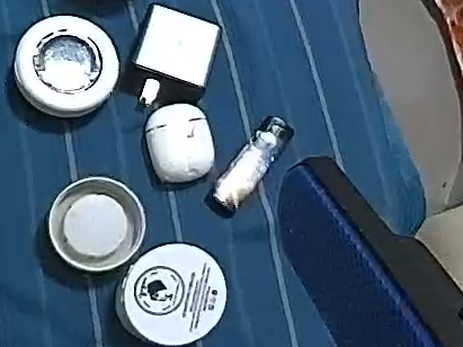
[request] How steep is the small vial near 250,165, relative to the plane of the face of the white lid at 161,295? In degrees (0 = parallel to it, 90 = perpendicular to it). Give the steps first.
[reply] Ends: lower 219,212; upper 281,118
Axis, upper to lower (right, down, forward): [-0.52, 0.77, -0.37]
Other normal: [0.29, -0.21, -0.93]
Result: 2°
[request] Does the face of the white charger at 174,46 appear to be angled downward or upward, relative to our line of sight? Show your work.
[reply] Normal (right, down, forward): [0.30, -0.18, -0.94]
Result: up
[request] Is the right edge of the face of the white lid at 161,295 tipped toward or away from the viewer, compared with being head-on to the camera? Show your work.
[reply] Normal (right, down, forward): [0.29, -0.21, -0.93]
Result: away
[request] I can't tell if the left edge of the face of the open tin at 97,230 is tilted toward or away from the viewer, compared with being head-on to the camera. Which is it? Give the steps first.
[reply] Normal (right, down, forward): [0.31, -0.28, -0.91]
Result: toward
